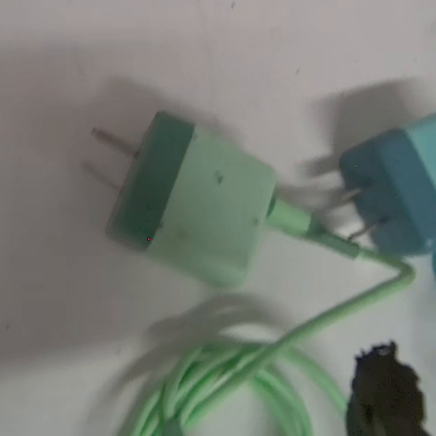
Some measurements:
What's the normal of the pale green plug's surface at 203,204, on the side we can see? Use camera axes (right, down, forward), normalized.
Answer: [0.36, -0.09, -0.93]
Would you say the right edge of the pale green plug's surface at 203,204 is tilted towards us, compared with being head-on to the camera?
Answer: no
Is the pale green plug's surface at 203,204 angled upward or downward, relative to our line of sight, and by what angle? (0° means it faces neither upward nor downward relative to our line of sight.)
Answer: up by 7°
